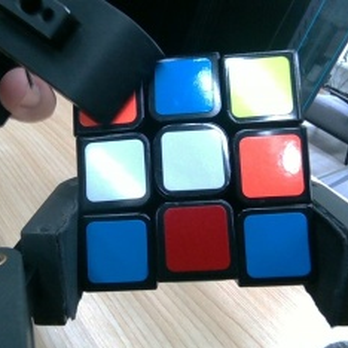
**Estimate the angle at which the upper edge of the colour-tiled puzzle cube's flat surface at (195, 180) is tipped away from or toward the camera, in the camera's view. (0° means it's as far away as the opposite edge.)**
Away from the camera by 1 degree

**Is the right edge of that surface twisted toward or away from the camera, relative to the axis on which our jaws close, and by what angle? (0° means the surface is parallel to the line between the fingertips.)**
Toward the camera by 2 degrees

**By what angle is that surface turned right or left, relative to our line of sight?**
Right by 5 degrees

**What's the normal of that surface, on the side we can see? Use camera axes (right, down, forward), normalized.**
x=0.02, y=-0.03, z=-1.00

